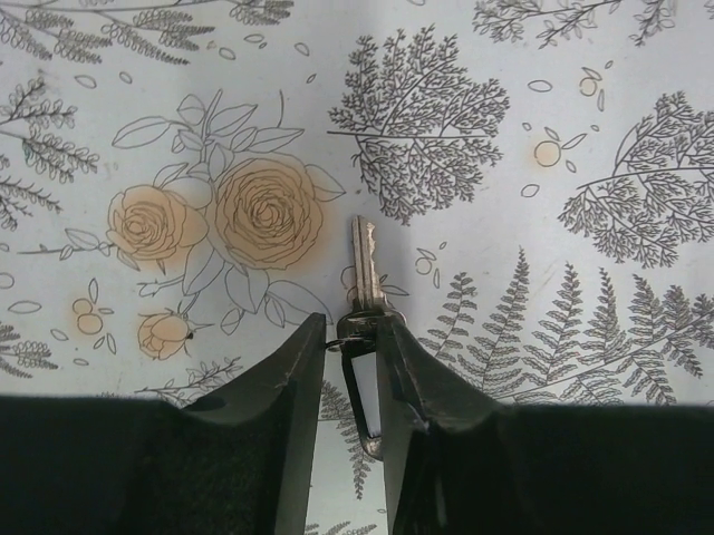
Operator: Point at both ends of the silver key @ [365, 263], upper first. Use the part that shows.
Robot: [360, 216] and [370, 310]
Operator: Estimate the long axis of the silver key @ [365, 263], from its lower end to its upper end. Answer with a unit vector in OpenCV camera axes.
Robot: (-0.10, -0.99, -0.10)
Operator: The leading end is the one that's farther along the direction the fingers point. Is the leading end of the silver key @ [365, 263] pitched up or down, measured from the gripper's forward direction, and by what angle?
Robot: Up by 46 deg
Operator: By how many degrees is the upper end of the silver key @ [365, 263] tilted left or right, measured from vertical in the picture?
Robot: Left by 6 deg
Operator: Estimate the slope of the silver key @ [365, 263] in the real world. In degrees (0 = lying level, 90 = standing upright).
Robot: 2 deg
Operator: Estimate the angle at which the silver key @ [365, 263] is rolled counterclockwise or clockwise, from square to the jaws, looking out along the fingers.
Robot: Counterclockwise by 8 deg
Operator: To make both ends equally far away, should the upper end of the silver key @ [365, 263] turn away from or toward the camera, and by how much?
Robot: Turn it away from the camera by 5 deg
